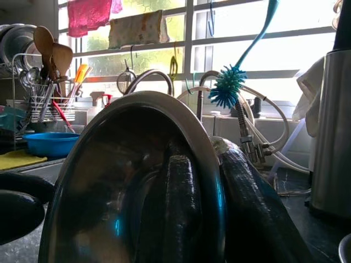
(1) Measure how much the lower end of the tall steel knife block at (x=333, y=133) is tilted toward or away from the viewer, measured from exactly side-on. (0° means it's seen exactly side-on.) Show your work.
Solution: Ends: lower (x=328, y=214); upper (x=339, y=50)
Axis, upper to lower (right, down, forward): [-0.05, 1.00, 0.04]
Result: 0 deg
